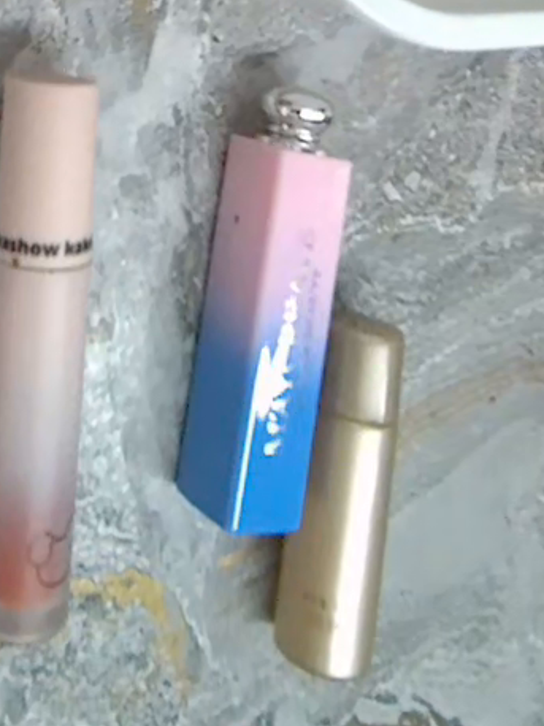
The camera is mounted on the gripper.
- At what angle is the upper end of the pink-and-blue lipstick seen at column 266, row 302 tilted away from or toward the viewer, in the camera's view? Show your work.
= Ends: upper column 290, row 94; lower column 238, row 536
Axis, lower to upper (right, down, forward): [0.16, -0.95, -0.26]
Result: 13° toward the viewer
